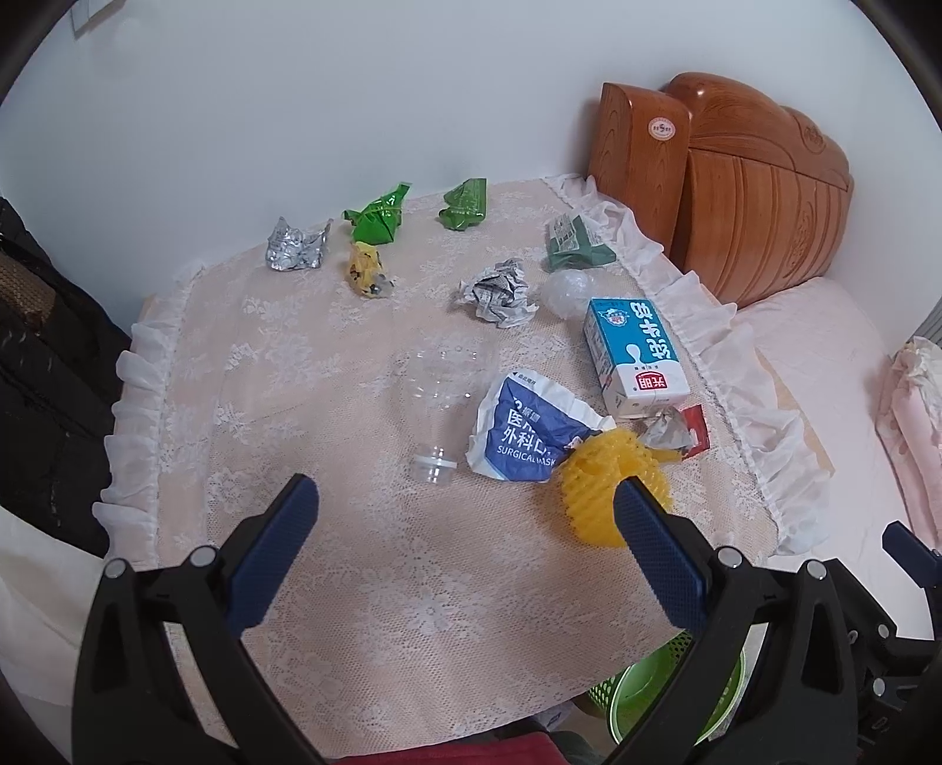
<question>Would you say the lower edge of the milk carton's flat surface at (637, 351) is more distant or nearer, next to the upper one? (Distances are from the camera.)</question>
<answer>nearer</answer>
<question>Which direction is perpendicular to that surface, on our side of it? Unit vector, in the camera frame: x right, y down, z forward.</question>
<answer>(-0.02, -0.56, -0.83)</answer>
